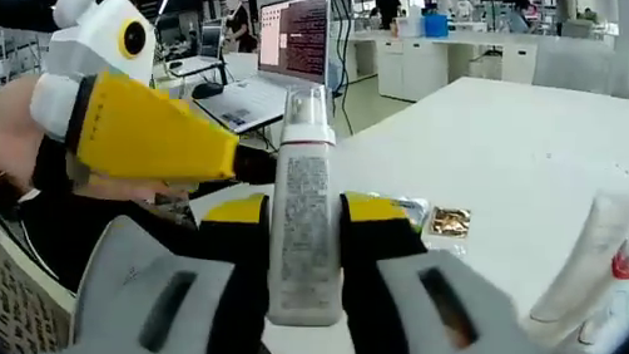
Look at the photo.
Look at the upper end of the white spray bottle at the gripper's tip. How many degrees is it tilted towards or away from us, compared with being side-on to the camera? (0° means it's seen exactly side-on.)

25 degrees away from us

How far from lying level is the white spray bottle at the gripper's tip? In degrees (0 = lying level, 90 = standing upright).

29 degrees

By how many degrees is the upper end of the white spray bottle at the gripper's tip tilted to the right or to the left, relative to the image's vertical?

1 degree to the right

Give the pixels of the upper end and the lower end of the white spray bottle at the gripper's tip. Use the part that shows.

(307, 84) and (302, 326)

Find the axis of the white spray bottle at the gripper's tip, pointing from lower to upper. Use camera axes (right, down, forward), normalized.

x=0.00, y=-0.89, z=0.45

